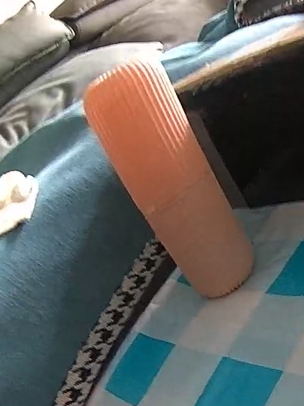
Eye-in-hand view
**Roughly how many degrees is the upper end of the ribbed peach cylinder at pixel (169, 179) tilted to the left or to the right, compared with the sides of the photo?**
Left by 29°

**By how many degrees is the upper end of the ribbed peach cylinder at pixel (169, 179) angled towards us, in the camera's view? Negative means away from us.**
18

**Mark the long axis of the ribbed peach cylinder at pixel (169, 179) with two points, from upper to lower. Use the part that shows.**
(113, 68) and (236, 287)

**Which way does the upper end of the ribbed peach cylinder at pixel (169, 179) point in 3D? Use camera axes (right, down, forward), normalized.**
x=-0.54, y=-0.78, z=-0.31

